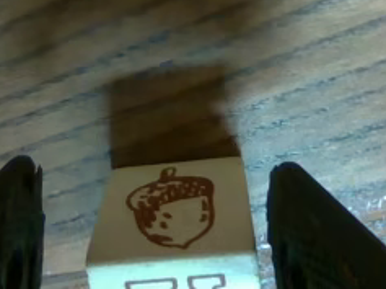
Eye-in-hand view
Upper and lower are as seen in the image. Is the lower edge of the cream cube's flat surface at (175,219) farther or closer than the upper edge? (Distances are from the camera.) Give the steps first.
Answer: Normal (right, down, forward): [-0.10, -0.89, -0.45]
Result: Closer
